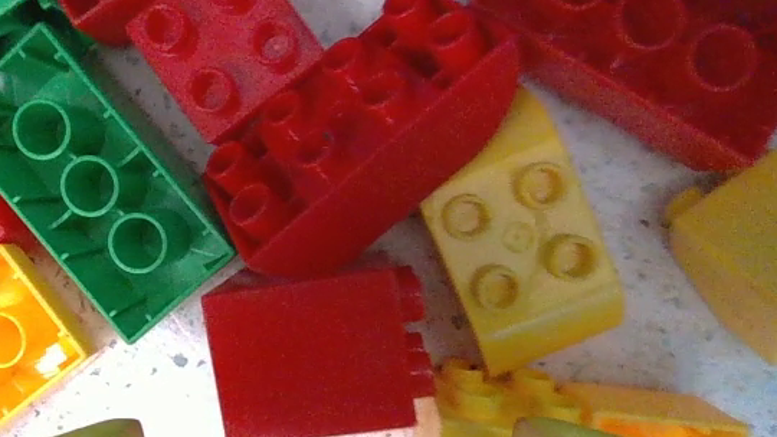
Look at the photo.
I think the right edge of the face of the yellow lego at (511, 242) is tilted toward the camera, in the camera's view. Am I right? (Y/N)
N
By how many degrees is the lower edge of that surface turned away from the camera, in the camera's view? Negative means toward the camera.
5
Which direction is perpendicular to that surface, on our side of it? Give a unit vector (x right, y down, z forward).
[0.07, 0.05, -1.00]
